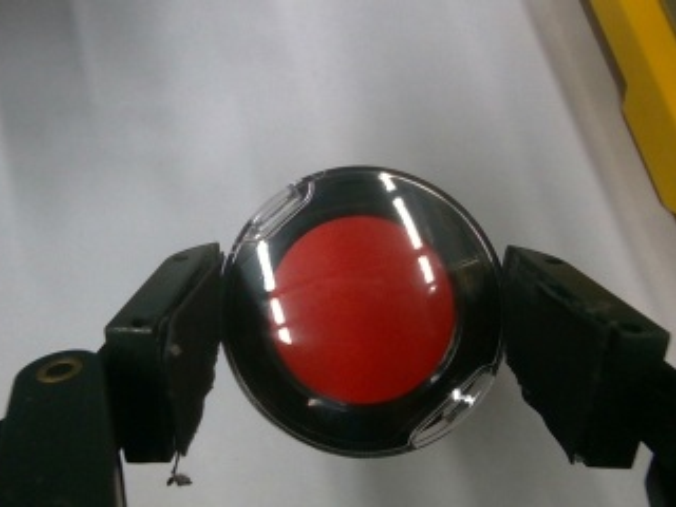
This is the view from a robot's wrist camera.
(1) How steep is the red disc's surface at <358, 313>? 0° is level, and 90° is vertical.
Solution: 5°
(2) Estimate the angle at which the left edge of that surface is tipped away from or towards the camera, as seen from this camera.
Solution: 3° towards
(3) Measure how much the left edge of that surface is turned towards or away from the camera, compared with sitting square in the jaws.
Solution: 3° away
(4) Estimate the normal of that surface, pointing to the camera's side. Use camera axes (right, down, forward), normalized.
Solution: [0.01, -0.13, -0.99]
